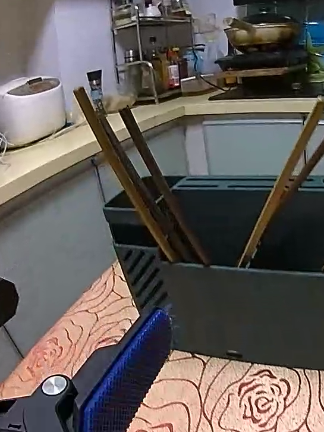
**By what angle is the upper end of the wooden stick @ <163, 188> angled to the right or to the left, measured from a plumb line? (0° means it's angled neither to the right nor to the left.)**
Left by 14°.

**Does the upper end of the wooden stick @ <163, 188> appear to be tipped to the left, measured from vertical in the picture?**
Yep.

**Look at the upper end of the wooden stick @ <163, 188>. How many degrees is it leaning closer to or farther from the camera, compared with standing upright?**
Closer by 14°.

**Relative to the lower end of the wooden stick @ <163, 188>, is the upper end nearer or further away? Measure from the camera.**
Nearer.

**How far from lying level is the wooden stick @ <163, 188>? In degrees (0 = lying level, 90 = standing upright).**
71°.

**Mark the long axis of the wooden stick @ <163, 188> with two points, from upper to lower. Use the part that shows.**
<124, 108> and <206, 267>

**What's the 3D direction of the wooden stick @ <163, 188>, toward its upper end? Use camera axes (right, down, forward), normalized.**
x=-0.42, y=-0.70, z=-0.58

